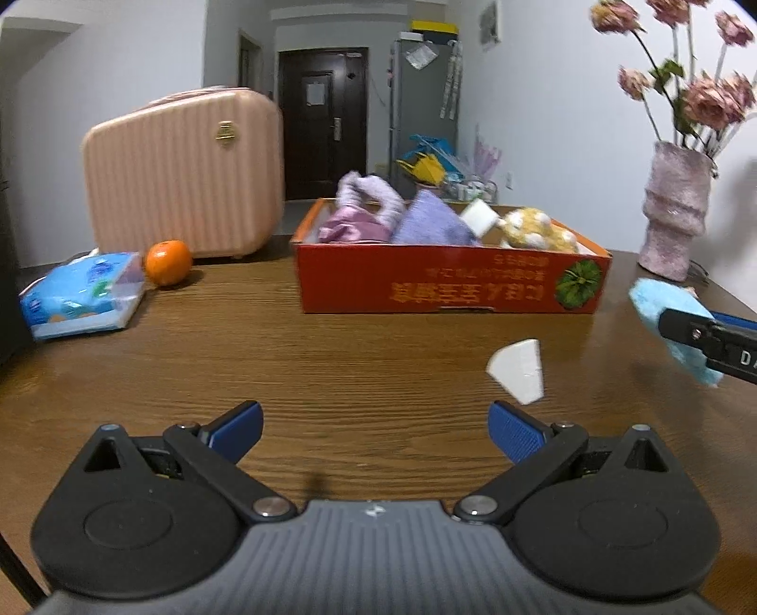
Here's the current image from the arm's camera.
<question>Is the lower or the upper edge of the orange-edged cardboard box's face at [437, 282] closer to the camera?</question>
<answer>the upper edge</answer>
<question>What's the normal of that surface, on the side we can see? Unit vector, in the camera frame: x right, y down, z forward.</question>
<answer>[0.04, 0.52, -0.85]</answer>
